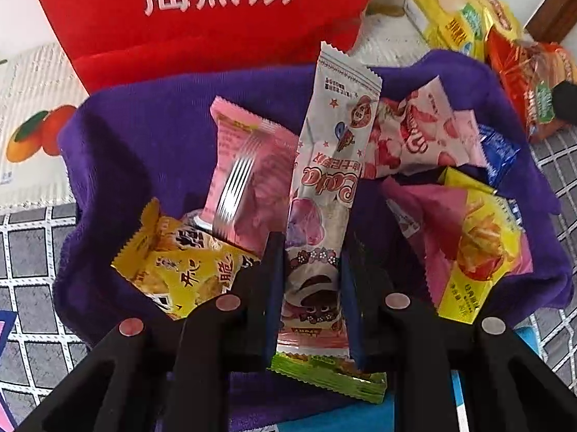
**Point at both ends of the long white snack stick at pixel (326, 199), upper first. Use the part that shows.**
(350, 45) and (297, 352)

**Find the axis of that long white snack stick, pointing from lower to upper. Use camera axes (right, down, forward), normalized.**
(0.17, -0.98, -0.08)

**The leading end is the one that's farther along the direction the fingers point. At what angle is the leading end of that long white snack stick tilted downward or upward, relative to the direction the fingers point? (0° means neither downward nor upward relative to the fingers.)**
Up by 69°

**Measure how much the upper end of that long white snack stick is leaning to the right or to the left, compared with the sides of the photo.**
Right by 10°

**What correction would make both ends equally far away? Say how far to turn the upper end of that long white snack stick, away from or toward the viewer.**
Turn it away from the viewer by 1°

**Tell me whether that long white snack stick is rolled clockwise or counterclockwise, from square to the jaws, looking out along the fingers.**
CW

